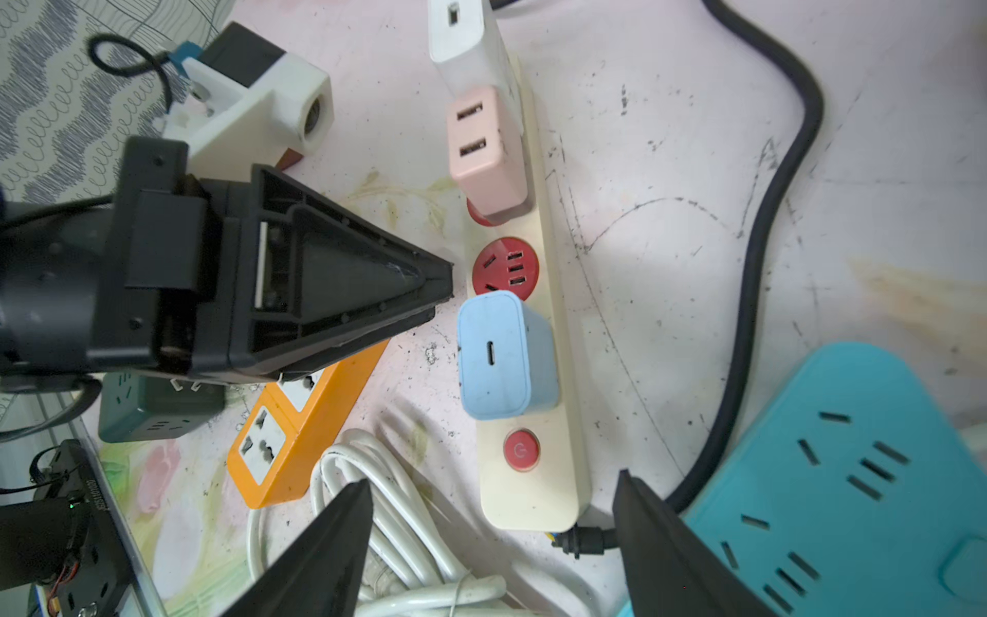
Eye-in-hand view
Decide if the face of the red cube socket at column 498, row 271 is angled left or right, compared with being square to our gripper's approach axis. Left
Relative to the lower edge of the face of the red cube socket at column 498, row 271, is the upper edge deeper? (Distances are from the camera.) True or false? True
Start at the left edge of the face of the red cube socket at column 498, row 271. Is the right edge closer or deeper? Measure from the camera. Closer
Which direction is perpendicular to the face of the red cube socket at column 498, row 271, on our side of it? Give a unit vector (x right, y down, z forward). (-0.39, -0.19, -0.90)
